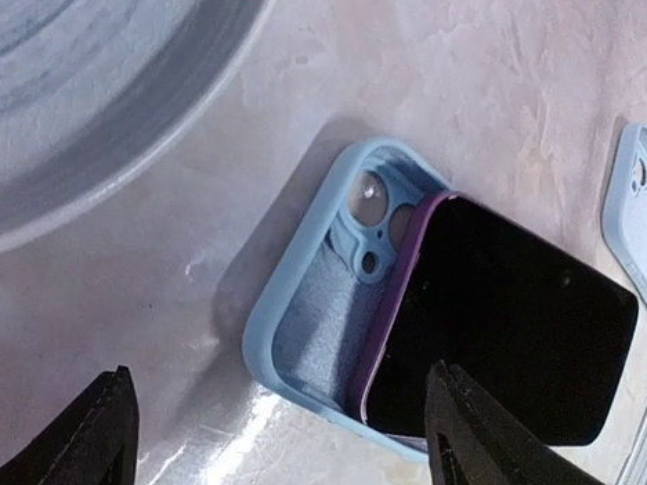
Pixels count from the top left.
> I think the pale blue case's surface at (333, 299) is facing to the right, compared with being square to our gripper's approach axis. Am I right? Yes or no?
yes
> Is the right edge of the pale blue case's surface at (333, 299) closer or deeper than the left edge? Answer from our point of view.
deeper
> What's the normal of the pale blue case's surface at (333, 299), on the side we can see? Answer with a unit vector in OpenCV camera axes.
(0.50, 0.01, -0.87)
